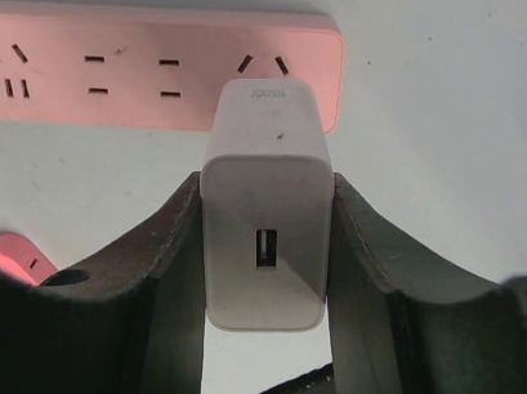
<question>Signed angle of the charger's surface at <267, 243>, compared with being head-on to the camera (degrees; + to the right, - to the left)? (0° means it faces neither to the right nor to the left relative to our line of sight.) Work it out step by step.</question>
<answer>Normal (right, down, forward): [0.00, 0.44, -0.90]
Result: 0</answer>
